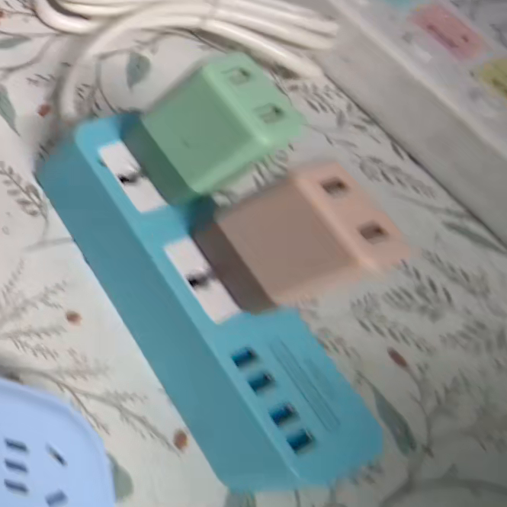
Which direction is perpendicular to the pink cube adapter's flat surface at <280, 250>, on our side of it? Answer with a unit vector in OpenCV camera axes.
(-0.51, 0.24, -0.83)
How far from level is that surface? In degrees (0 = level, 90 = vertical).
88°
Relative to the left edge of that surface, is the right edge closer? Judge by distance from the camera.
yes
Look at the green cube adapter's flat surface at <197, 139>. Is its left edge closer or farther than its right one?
farther
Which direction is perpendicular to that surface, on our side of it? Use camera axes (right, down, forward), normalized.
(-0.49, 0.30, -0.81)
